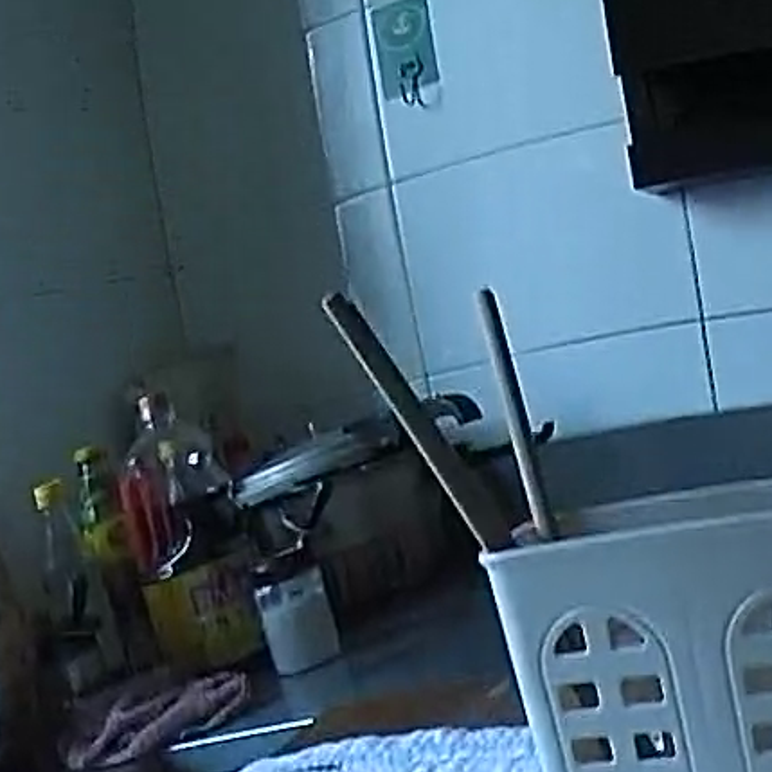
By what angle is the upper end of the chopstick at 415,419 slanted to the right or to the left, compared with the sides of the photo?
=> to the left by 35°
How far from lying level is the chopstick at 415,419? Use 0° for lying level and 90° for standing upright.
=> 69°
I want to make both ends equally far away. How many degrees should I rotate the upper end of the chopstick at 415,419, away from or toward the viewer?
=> turn it toward the viewer by 3°
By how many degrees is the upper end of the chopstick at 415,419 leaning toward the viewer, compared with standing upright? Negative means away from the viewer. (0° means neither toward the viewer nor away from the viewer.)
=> -4
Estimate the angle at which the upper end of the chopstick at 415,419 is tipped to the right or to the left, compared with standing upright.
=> to the left by 21°
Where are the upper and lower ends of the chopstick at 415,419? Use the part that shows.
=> 327,292 and 504,548
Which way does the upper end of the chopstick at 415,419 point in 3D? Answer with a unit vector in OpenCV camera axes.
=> (-0.56, -0.82, 0.09)
